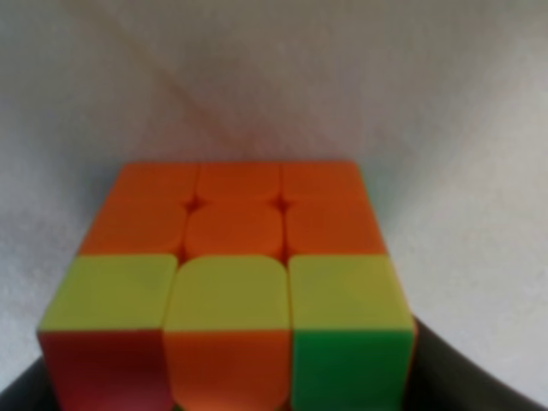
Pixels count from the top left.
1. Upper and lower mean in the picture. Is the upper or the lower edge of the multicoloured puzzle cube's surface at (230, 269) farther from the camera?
The upper edge.
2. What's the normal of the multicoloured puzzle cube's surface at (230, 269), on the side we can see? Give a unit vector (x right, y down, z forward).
[0.01, -0.84, -0.54]
